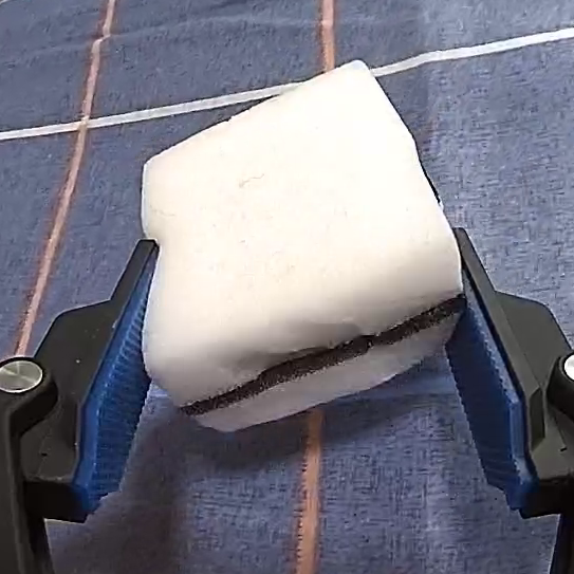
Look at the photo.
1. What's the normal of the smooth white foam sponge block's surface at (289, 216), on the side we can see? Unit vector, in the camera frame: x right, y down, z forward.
[-0.32, -0.54, -0.78]
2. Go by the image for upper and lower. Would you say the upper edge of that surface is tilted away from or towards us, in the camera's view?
away
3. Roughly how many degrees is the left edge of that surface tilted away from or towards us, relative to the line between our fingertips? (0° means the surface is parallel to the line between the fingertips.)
19 deg away
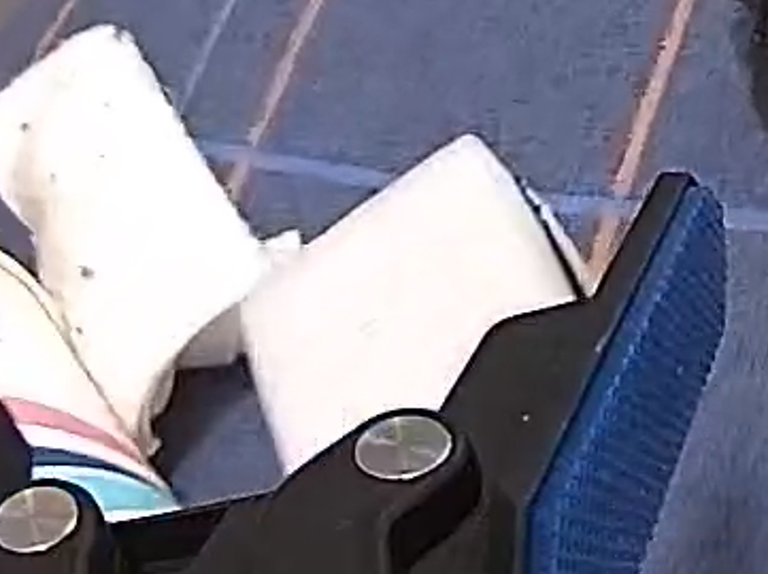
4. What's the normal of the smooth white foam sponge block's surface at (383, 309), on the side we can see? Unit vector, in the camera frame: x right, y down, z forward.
[-0.58, -0.46, -0.67]
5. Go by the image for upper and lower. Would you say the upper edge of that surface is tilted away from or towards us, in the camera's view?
away
